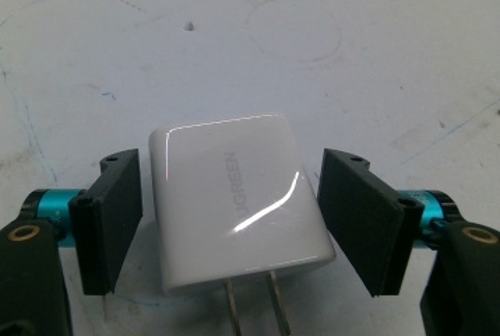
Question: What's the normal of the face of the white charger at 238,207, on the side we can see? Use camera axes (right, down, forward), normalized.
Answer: x=0.15, y=-0.42, z=-0.90

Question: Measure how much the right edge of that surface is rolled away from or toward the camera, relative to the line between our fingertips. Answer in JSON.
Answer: {"direction": "away", "degrees": 1}

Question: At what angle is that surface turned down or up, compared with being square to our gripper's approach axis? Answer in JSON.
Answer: {"direction": "up", "degrees": 42}

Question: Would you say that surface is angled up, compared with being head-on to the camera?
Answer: Yes

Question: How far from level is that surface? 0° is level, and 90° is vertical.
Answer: 3 degrees

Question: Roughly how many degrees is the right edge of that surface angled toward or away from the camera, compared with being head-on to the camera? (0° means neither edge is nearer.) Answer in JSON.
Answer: {"direction": "away", "degrees": 7}

